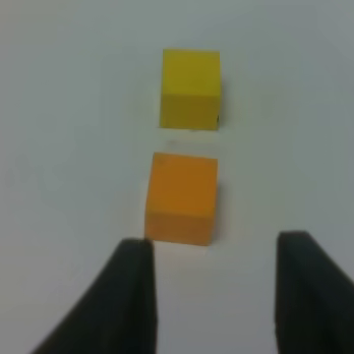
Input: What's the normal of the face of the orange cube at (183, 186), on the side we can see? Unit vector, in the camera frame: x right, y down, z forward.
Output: [0.06, -0.51, -0.86]
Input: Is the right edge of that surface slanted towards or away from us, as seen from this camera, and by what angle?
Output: 4 deg away
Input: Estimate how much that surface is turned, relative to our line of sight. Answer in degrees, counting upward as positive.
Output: 30
